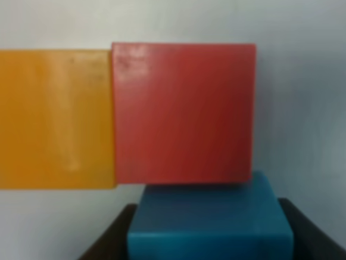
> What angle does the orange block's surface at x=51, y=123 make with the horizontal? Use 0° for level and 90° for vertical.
2°
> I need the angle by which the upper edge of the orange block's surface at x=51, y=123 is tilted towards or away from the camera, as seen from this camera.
towards by 11°
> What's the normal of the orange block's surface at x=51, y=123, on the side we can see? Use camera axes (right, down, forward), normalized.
(-0.01, 0.20, -0.98)
